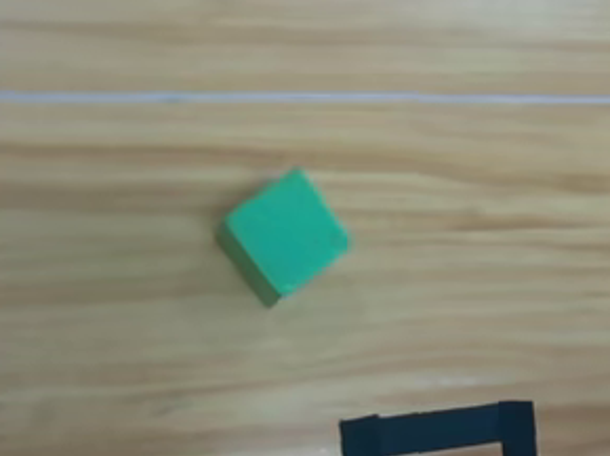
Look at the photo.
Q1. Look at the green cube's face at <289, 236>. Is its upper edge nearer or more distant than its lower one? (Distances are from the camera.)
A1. more distant

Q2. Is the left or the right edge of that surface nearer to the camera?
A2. the left edge

